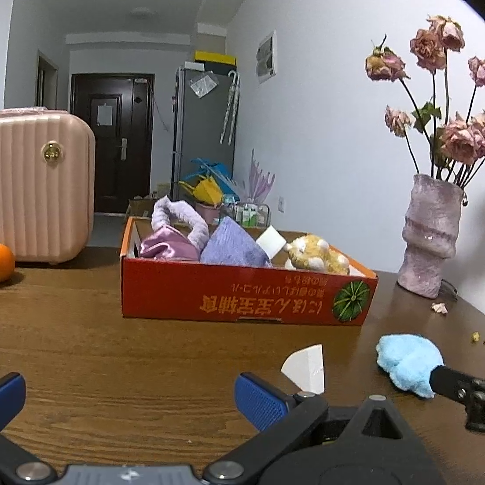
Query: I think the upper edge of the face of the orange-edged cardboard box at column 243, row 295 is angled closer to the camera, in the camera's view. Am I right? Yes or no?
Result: yes
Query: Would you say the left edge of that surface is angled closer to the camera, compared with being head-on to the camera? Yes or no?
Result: yes
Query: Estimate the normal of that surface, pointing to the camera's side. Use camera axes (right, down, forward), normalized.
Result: [0.27, 0.31, -0.91]
